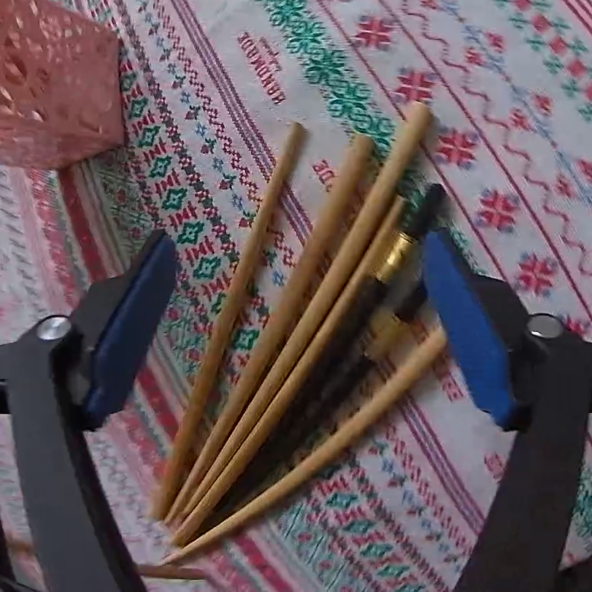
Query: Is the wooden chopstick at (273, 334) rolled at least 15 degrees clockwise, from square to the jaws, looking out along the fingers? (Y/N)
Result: Y
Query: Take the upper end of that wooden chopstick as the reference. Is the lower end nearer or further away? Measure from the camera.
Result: Further away.
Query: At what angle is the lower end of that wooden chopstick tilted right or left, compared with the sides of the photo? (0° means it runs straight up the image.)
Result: 27 degrees left.
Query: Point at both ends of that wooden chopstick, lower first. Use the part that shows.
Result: (169, 521) and (368, 137)
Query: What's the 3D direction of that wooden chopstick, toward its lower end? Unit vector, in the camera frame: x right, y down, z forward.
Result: (-0.42, 0.85, 0.31)
